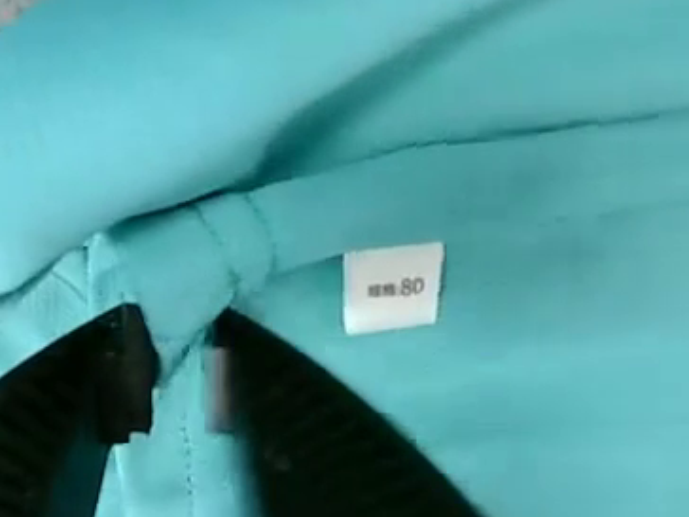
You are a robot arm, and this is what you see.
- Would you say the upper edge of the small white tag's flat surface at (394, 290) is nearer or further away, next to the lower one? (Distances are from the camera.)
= nearer
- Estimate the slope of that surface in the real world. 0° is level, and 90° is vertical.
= 3°
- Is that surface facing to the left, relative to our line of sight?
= no
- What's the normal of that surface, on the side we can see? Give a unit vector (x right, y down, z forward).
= [0.20, 0.45, -0.87]
